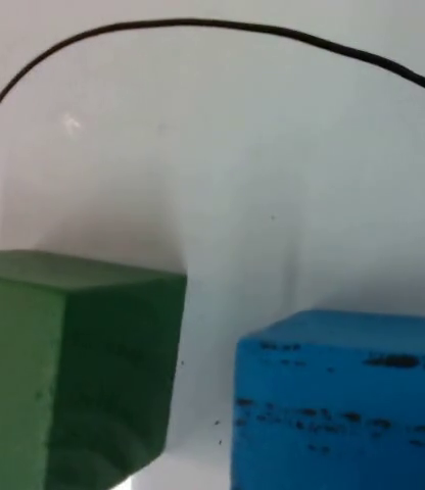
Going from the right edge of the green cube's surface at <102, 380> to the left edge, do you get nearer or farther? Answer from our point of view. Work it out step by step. Normal (right, down, forward): x=0.89, y=0.13, z=-0.44
Result: Nearer.
